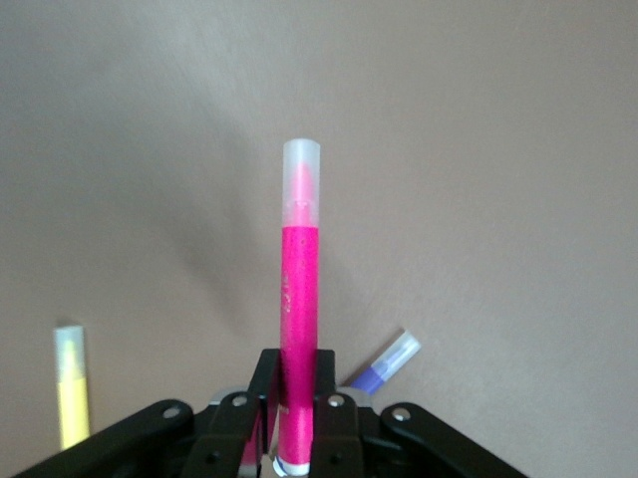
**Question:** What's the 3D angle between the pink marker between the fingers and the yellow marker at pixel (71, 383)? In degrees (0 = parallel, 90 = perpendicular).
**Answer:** 6 degrees

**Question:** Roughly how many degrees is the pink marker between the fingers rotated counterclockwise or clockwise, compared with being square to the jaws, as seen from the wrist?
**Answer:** CW by 2 degrees

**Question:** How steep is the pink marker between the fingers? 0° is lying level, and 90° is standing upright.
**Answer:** 6 degrees

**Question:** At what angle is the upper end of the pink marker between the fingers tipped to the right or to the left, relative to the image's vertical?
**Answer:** right by 1 degree

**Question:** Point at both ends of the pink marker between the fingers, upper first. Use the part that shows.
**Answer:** (301, 138) and (296, 475)

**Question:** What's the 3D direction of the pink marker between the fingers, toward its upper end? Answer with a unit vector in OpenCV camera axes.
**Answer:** (0.01, -0.99, 0.10)

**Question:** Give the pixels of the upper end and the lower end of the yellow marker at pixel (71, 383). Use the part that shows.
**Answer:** (68, 324) and (75, 446)

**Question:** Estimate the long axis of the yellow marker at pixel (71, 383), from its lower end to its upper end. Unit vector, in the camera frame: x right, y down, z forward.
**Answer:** (-0.08, -1.00, 0.05)

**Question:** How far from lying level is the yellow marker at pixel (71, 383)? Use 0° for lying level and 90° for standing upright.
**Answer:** 3 degrees

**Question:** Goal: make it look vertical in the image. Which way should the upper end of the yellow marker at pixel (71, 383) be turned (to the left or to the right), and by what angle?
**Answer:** turn it right by 3 degrees

